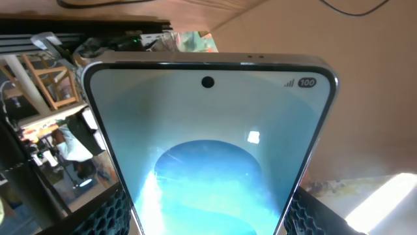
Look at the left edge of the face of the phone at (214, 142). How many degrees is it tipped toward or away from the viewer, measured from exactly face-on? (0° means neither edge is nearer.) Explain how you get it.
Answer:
Normal (right, down, forward): [-0.04, 0.54, -0.84]
Result: Away by 1°.
